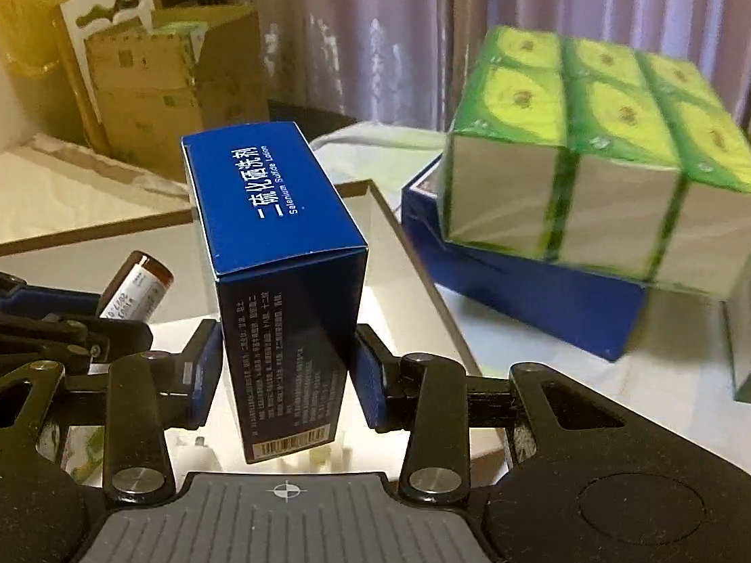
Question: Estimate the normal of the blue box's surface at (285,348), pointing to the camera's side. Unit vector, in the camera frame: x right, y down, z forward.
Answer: [0.39, 0.67, -0.63]

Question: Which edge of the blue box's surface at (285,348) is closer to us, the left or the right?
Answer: The left edge

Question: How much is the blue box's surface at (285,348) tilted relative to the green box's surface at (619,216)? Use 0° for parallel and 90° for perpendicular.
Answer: 43°

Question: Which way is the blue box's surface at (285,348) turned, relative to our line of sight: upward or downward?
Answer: Downward

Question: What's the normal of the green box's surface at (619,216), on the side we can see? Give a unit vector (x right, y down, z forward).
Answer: [-0.33, 0.67, -0.66]

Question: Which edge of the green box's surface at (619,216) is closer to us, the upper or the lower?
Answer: The upper edge

